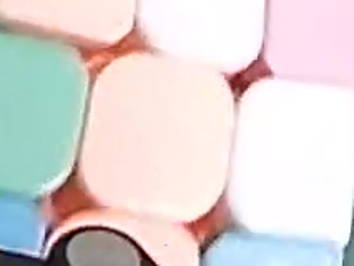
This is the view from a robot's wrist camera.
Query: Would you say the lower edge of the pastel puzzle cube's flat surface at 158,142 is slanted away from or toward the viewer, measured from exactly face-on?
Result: Toward.
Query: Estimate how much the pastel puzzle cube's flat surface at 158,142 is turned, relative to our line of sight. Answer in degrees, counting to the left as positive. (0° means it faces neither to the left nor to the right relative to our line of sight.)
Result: -23
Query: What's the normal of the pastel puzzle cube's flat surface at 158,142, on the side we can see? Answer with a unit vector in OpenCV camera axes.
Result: [0.40, -0.26, -0.88]
